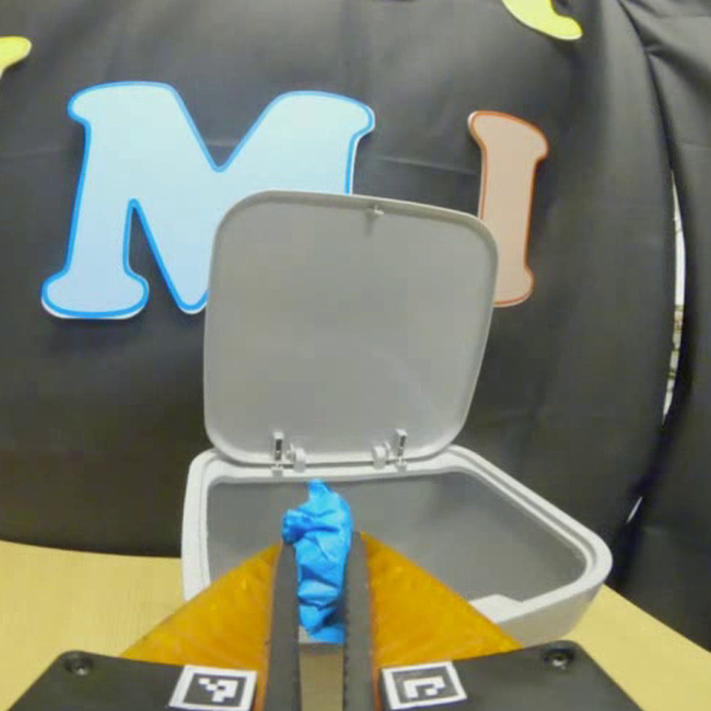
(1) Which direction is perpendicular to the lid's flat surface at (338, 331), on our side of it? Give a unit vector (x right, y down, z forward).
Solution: [0.28, 0.26, -0.92]
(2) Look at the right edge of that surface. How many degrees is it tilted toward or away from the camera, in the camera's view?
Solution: 14° away from the camera
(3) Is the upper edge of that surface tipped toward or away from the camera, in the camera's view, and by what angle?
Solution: 12° toward the camera
